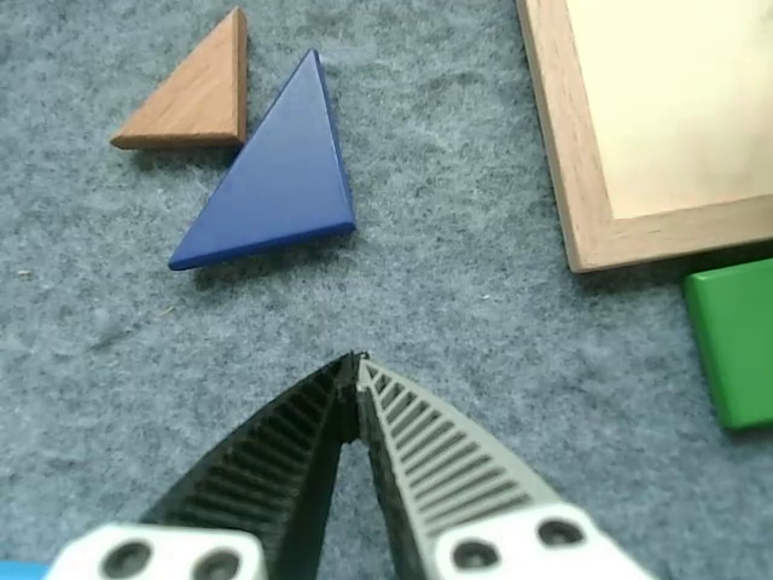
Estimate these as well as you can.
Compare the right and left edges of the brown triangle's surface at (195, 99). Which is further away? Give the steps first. Normal (right, down, forward): [-0.09, -0.10, -0.99]
Result: left
